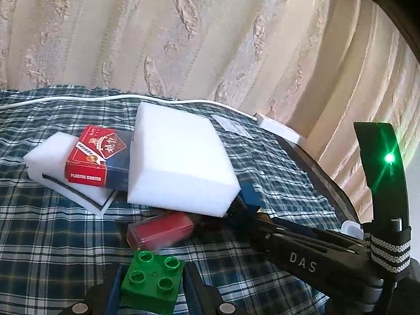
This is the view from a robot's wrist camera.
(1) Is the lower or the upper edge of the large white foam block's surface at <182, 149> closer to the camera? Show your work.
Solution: Normal (right, down, forward): [0.43, -0.75, -0.51]
Result: Lower.
